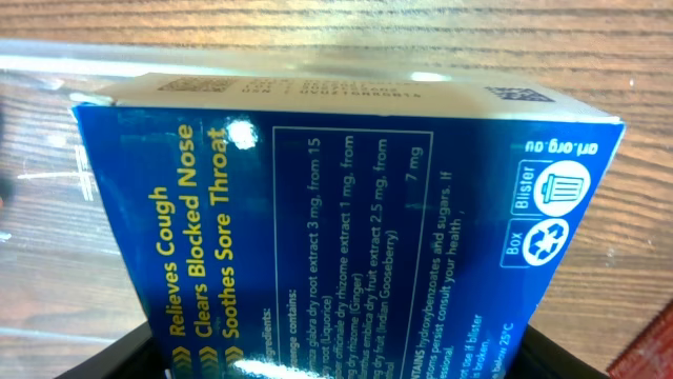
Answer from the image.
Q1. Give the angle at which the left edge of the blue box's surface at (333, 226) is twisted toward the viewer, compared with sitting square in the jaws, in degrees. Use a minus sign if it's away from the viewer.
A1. 0

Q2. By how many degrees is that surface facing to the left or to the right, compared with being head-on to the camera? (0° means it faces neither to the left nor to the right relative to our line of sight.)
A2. 0°

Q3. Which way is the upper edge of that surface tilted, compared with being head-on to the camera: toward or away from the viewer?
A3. toward

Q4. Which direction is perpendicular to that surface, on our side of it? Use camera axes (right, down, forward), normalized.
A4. [0.01, 0.37, -0.93]

